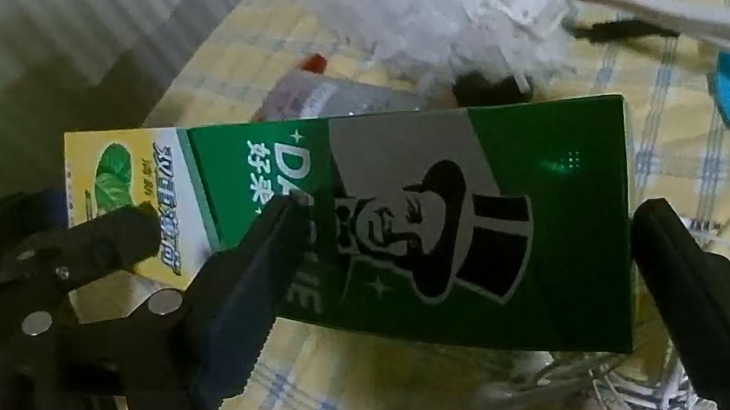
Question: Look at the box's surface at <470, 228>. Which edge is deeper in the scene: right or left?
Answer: Left

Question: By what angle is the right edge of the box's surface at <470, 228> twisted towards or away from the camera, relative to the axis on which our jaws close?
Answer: 19 deg towards

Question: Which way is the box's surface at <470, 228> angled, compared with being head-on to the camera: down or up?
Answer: Down

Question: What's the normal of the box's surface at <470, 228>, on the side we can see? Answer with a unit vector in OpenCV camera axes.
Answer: x=-0.50, y=0.21, z=-0.84

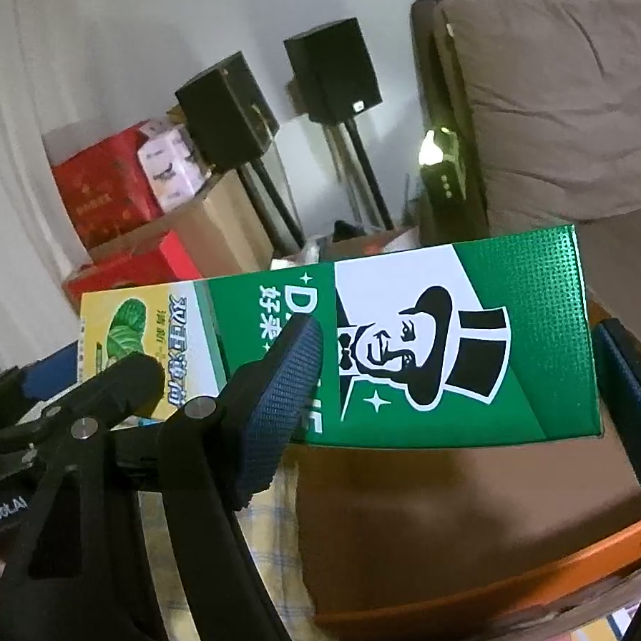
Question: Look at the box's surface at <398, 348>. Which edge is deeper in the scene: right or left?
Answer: Left

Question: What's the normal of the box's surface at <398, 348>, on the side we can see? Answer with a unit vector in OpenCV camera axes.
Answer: x=-0.53, y=-0.09, z=-0.84

